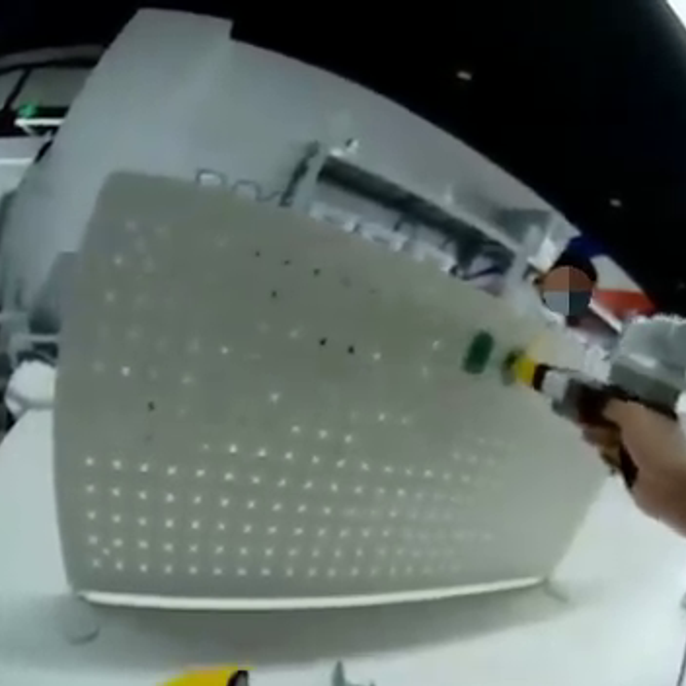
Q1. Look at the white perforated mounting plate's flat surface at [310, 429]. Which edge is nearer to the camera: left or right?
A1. Left.

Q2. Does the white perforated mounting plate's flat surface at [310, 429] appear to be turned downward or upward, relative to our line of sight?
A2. Down.

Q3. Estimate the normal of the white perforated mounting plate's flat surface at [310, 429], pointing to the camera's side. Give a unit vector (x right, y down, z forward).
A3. (0.30, 0.21, -0.93)

